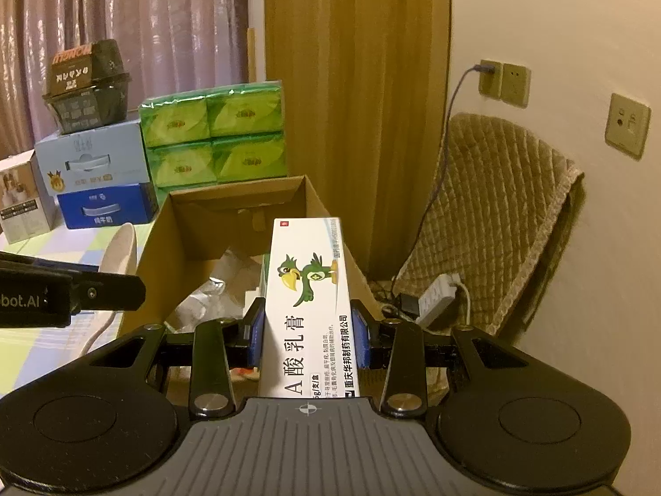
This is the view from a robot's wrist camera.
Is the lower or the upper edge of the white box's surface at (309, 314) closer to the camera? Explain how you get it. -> Normal (right, down, forward): x=0.02, y=-0.72, z=-0.69
Result: the lower edge
